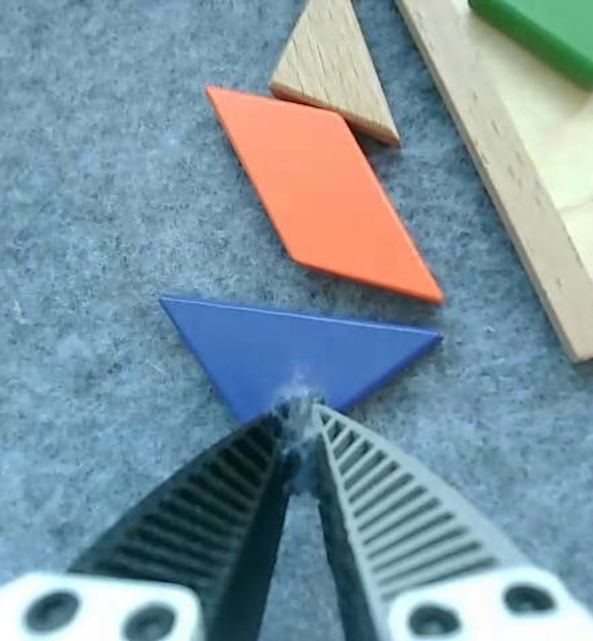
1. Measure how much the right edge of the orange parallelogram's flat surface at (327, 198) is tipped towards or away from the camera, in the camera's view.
Towards the camera by 11 degrees
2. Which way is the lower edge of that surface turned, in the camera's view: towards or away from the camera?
Towards the camera
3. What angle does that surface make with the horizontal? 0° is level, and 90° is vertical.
1 degree
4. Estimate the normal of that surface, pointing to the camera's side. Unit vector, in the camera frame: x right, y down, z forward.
x=-0.24, y=-0.09, z=-0.97
